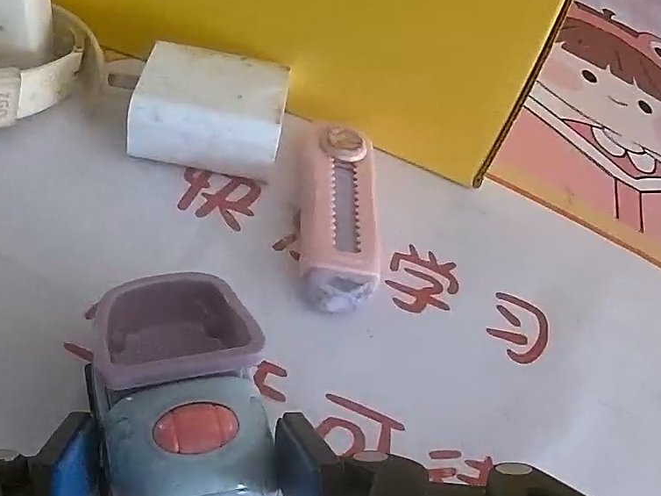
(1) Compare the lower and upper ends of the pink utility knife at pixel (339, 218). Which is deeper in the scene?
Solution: The upper end.
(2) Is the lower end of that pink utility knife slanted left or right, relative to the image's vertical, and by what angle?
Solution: 2 degrees right.
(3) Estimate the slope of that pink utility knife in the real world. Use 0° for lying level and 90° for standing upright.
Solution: 4 degrees.
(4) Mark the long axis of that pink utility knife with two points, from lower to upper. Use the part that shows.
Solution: (341, 312) and (334, 124)
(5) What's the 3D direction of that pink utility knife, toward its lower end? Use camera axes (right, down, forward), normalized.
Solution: x=0.01, y=0.83, z=-0.56
